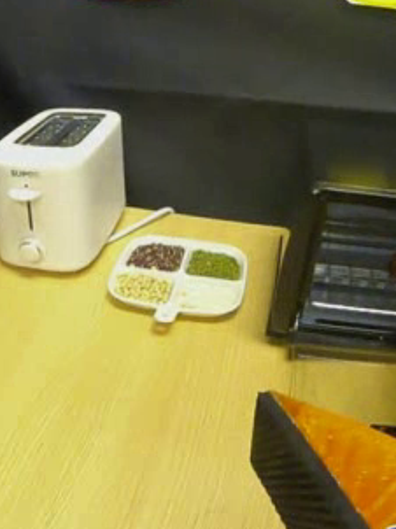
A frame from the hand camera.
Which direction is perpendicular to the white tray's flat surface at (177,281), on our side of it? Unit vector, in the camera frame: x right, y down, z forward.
x=0.07, y=-0.81, z=-0.58
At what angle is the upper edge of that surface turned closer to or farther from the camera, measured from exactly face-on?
52 degrees farther
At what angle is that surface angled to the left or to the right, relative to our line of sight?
5 degrees right
